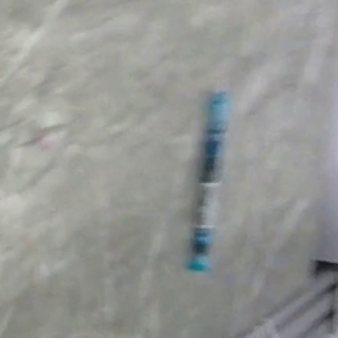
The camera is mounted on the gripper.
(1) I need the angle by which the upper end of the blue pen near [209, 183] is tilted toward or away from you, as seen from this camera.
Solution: 5 degrees toward me
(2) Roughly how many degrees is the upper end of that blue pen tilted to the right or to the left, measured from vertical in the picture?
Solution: 7 degrees to the right
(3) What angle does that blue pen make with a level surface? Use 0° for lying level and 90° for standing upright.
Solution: 1 degree
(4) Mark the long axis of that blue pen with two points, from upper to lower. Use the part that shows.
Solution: [220, 91] and [199, 270]
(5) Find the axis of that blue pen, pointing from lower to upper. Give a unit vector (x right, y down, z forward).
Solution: x=0.06, y=-1.00, z=-0.06
